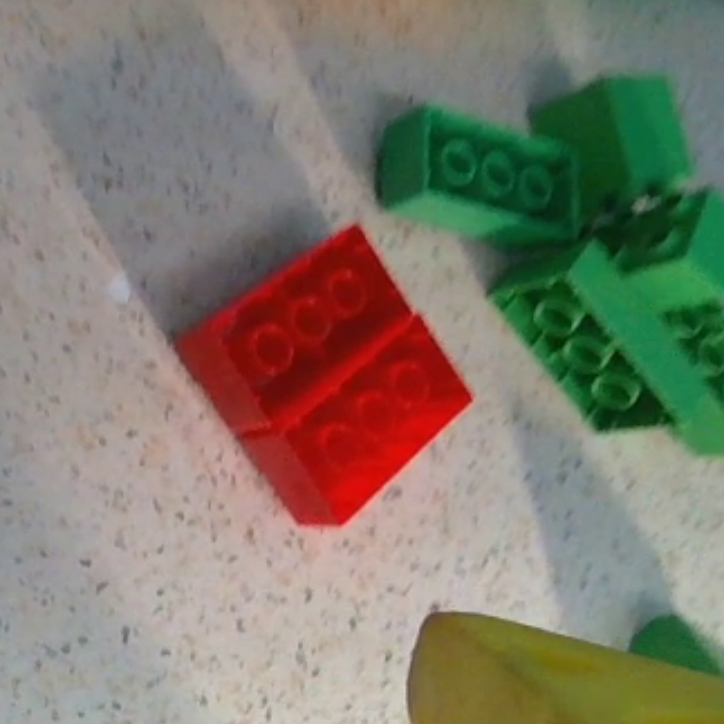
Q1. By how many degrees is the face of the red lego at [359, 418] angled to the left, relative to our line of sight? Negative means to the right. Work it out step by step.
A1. Normal (right, down, forward): (0.61, -0.21, -0.77)
Result: -38

